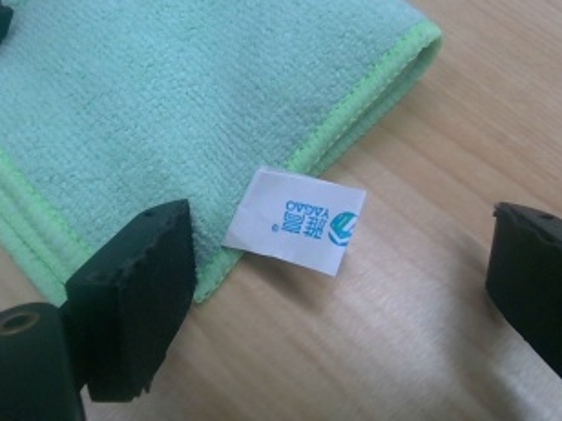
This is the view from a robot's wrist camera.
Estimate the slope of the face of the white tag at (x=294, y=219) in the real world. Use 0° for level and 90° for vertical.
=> 14°
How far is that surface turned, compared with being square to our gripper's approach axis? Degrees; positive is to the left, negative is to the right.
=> 14
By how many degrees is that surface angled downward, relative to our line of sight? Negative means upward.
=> -14
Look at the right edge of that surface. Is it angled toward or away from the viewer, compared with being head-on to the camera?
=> toward
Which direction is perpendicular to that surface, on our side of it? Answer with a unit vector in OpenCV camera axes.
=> (-0.26, -0.25, -0.93)
